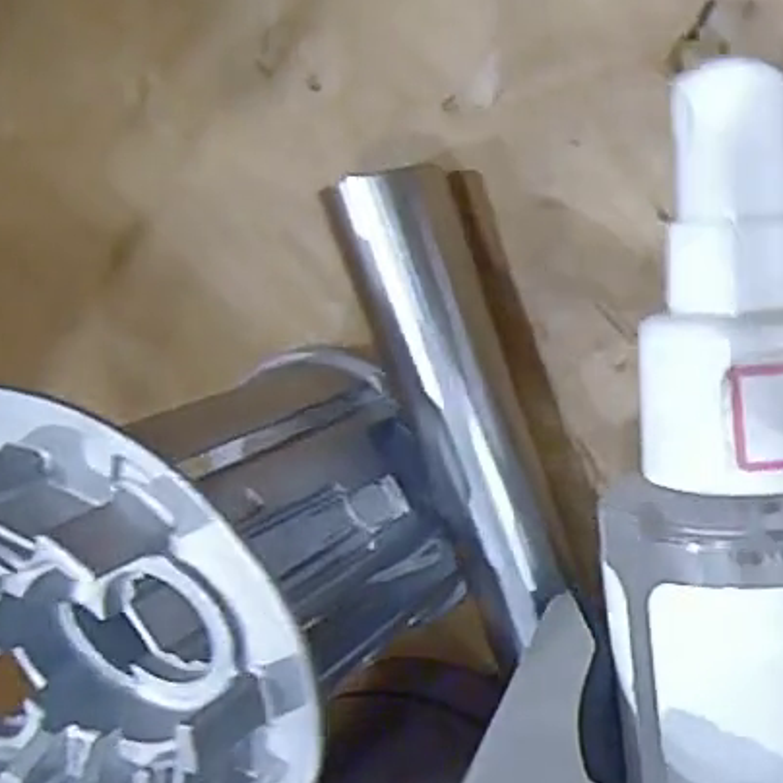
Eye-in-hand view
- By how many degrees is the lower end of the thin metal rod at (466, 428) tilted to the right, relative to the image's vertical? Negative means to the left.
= 18
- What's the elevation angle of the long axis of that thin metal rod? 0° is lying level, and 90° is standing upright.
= 1°
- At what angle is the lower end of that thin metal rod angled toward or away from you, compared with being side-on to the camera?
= 7° away from me
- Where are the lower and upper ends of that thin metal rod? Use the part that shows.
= (542, 658) and (382, 170)
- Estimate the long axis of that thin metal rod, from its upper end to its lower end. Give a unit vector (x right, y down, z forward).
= x=0.28, y=0.96, z=0.07
